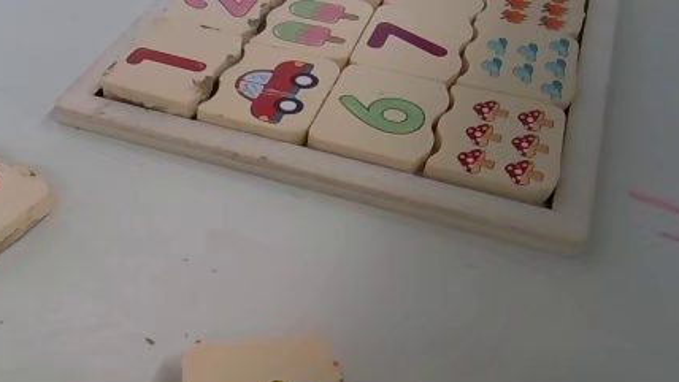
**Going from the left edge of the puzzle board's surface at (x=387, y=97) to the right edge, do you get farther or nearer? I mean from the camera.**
farther

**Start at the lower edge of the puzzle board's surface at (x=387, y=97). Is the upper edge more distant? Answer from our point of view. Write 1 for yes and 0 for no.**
1

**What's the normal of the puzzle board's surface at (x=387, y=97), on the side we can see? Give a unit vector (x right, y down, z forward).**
[0.18, -0.76, -0.63]

